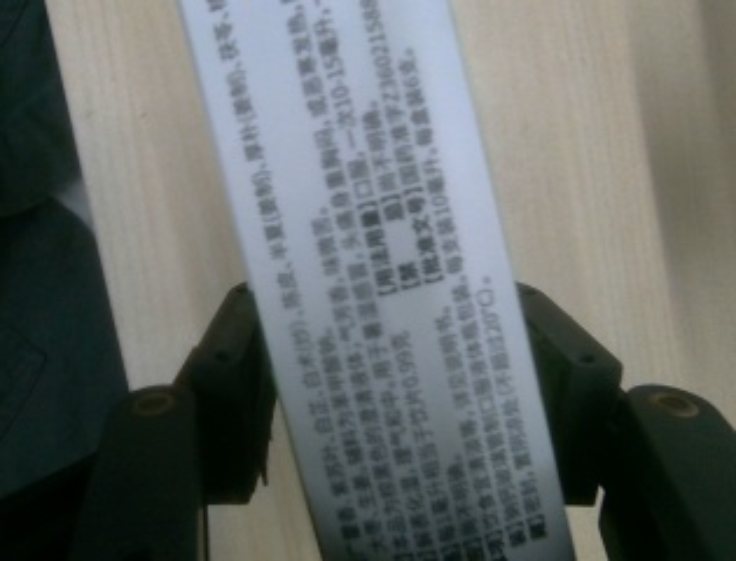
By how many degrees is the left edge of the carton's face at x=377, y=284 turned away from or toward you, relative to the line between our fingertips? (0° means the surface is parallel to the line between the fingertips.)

0 degrees

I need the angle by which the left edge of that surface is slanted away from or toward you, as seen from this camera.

5 degrees toward

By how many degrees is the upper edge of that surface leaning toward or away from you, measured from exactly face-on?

6 degrees toward

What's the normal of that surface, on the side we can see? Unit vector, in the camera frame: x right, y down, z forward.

x=0.07, y=0.10, z=-0.99

